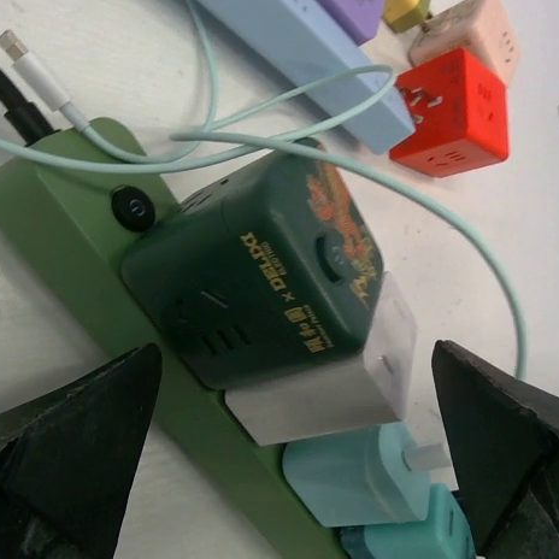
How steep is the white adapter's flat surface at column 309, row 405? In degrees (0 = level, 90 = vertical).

70 degrees

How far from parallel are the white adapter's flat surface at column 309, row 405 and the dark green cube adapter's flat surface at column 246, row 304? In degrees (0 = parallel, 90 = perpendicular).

3 degrees

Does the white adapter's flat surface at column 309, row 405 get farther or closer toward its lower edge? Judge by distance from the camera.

farther

